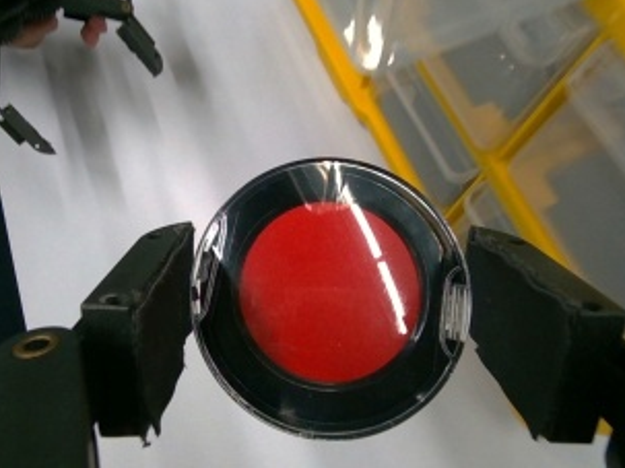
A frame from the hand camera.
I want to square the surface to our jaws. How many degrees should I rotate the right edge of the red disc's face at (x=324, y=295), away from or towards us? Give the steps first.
Normal (right, down, forward): [0.05, -0.23, -0.97]
Line between the fingertips: [1.00, 0.00, 0.07]
Result: Turn it away from us by 1 degree

